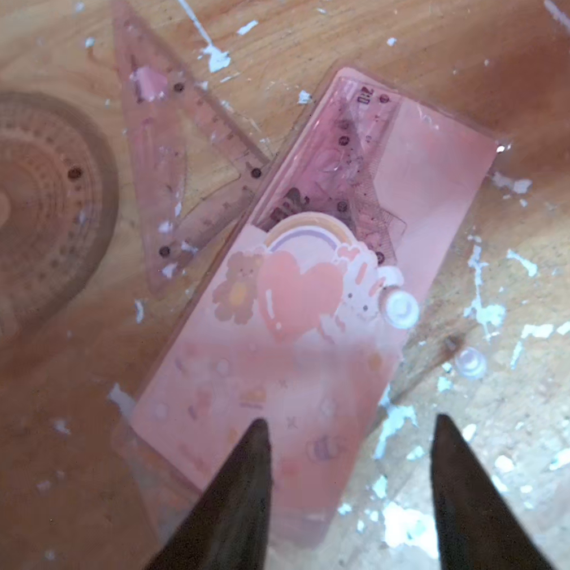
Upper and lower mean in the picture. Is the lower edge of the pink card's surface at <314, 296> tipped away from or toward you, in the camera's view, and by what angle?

3° toward me

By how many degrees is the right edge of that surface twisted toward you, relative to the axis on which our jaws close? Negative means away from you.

-4

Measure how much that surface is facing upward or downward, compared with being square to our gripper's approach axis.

40° upward

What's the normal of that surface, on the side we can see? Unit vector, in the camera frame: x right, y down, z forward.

x=-0.08, y=-0.07, z=-0.99

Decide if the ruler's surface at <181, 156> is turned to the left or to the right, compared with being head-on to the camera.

To the left

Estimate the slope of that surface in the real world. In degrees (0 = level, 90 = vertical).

0°

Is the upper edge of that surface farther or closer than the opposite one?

Farther

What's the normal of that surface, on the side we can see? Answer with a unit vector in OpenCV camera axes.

x=-0.08, y=-0.08, z=-0.99

